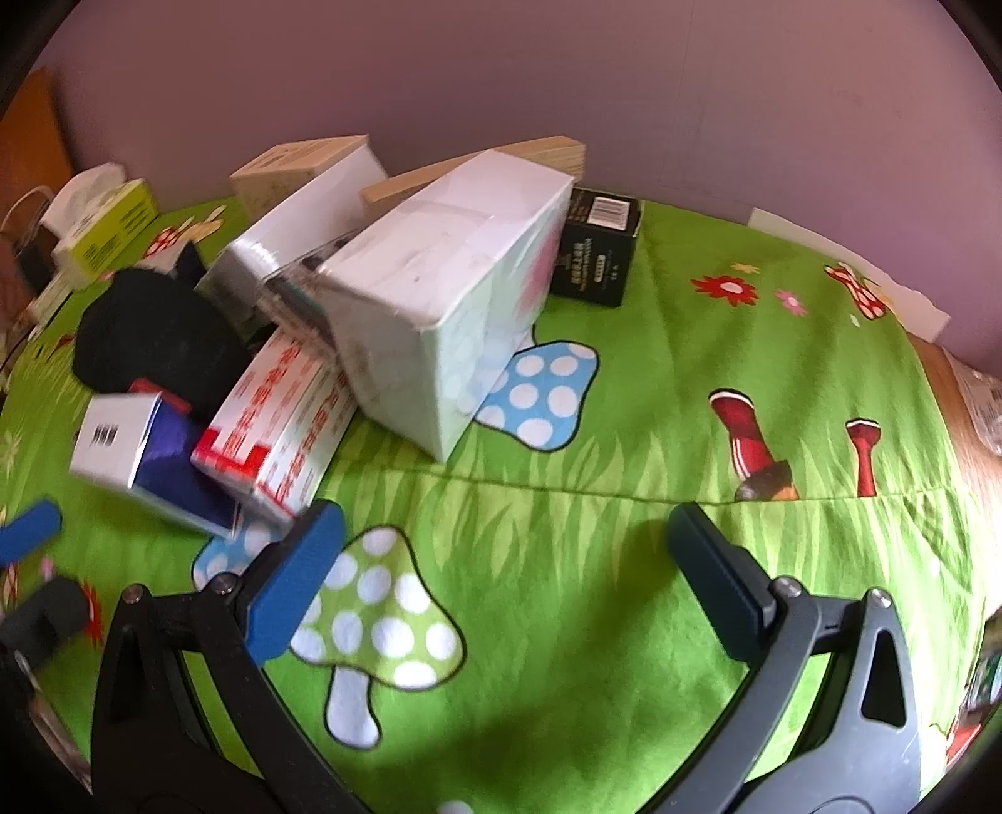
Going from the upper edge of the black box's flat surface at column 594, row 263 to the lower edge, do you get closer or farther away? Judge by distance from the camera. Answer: farther away
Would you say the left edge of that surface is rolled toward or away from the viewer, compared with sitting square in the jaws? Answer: away from the viewer
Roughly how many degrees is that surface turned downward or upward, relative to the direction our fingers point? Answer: 39° downward
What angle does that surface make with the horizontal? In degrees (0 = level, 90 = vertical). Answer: 89°
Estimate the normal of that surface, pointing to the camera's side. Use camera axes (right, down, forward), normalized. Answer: [-0.30, 0.80, -0.52]
